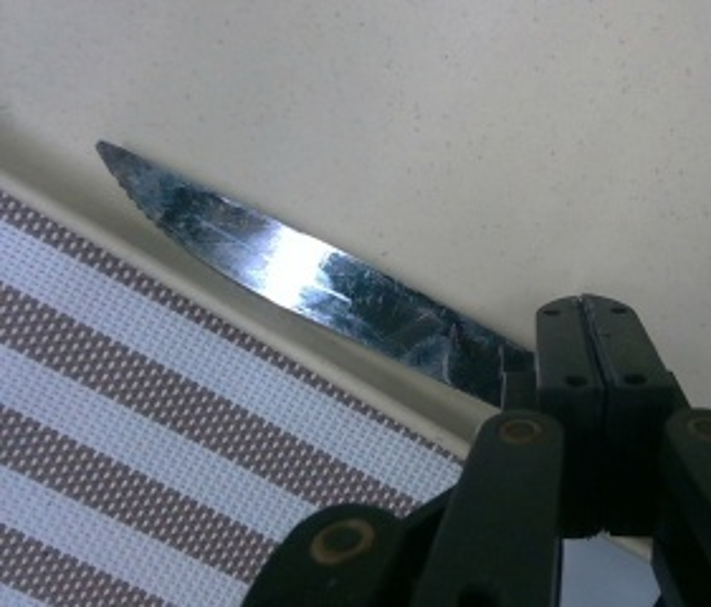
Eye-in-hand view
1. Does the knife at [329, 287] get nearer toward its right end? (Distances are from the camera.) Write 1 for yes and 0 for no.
1
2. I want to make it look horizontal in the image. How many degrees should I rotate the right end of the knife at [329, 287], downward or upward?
turn it upward by 27°
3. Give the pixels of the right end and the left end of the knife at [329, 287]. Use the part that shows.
[518, 383] and [84, 163]
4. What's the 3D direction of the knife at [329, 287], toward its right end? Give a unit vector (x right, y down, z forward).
[0.86, 0.46, -0.20]
